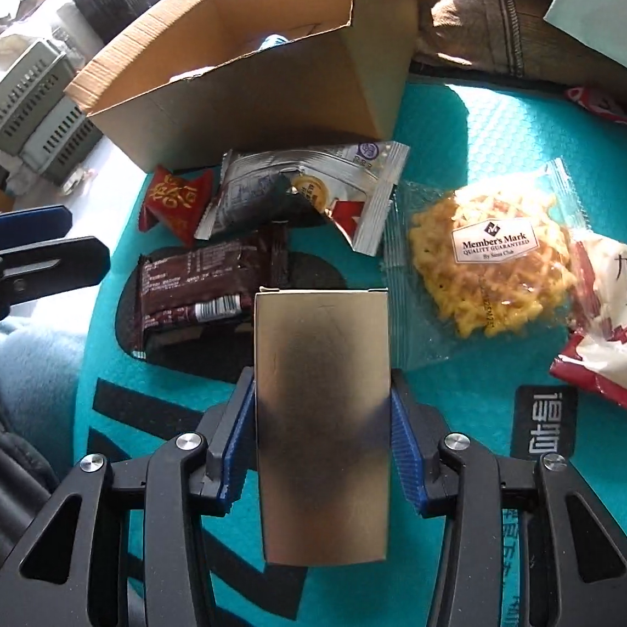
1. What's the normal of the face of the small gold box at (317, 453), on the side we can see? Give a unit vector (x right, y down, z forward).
(0.03, -0.19, -0.98)
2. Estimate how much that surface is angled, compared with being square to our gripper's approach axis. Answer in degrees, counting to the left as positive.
-4
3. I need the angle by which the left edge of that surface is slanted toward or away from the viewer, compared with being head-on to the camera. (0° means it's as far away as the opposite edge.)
3° toward
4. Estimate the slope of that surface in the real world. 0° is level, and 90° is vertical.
18°
